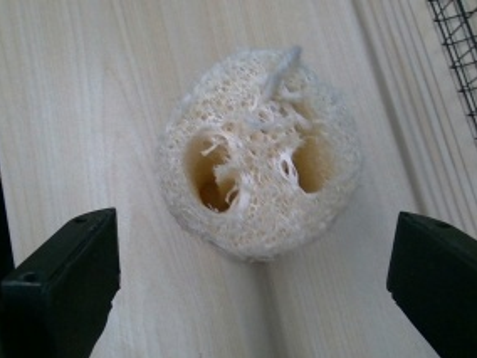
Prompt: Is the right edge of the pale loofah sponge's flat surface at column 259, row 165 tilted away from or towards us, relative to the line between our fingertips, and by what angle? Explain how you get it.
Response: Normal (right, down, forward): x=-0.01, y=0.00, z=-1.00
Line between the fingertips: x=1.00, y=0.01, z=0.06
Result: towards by 4 degrees

